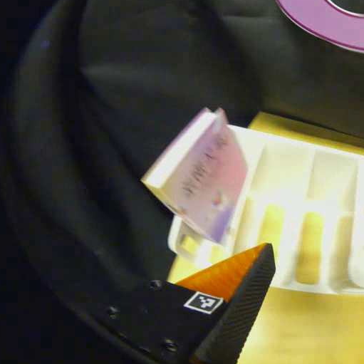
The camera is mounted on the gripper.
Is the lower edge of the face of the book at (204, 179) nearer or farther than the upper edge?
farther
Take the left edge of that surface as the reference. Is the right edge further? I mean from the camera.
yes
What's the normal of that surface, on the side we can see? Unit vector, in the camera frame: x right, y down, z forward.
(0.73, 0.16, -0.67)
